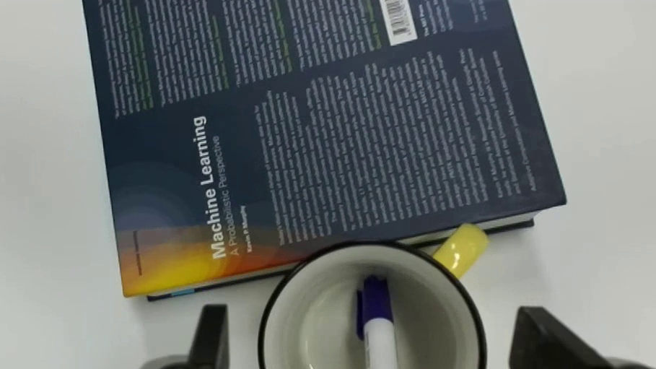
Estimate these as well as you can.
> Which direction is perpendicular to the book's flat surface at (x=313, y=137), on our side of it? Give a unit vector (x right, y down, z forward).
x=-0.07, y=-0.28, z=-0.96
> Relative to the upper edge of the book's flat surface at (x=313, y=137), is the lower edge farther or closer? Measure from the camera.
closer
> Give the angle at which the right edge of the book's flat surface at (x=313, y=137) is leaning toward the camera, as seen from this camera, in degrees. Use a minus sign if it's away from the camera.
6
